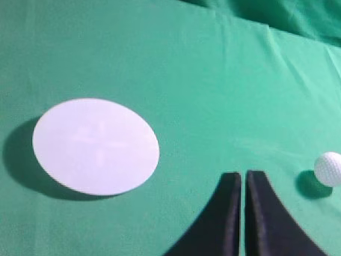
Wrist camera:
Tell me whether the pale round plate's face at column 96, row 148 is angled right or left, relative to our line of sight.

right

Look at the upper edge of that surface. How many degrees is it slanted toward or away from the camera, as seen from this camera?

away from the camera by 40°

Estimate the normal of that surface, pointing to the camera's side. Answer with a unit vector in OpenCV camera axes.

x=0.30, y=-0.67, z=-0.68

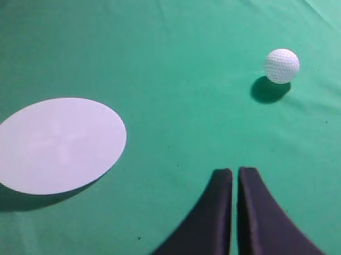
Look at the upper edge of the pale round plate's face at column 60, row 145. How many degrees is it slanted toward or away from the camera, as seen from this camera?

away from the camera by 42°

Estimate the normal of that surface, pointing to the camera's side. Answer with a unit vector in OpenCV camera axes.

x=-0.02, y=-0.69, z=-0.73

